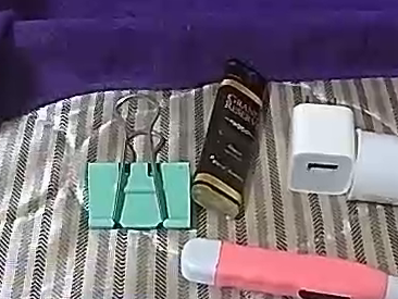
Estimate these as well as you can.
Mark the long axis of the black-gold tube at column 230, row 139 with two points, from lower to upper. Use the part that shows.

column 212, row 215 and column 248, row 64

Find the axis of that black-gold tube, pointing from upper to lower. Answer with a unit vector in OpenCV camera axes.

(-0.21, 0.76, -0.61)

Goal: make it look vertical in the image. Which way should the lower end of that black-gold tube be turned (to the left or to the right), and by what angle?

Turn it 14 degrees right

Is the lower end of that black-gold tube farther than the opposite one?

No

